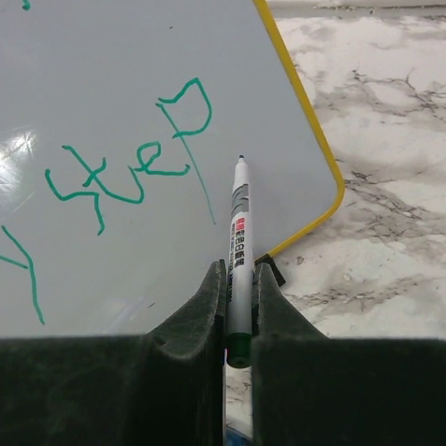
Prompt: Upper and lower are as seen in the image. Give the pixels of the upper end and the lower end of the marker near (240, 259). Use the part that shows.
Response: (240, 155) and (239, 367)

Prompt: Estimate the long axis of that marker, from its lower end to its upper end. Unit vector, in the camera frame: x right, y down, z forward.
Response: (0.04, -0.55, 0.83)

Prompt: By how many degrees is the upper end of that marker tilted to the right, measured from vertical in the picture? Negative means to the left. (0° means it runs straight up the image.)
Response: 0

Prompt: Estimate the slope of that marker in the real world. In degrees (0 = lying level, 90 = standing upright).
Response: 29°

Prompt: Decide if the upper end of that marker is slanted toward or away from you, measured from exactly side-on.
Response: away from me

